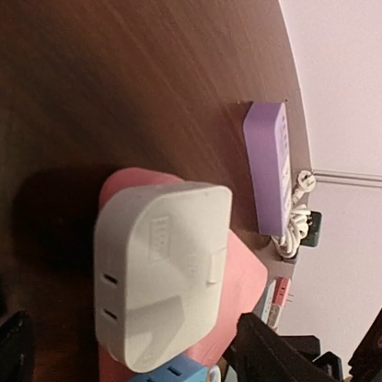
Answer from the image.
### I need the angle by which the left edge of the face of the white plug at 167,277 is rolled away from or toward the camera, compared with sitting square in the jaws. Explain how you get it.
Normal (right, down, forward): [0.79, 0.16, -0.60]
Line between the fingertips: [0.98, 0.00, 0.18]
Result: 42° toward

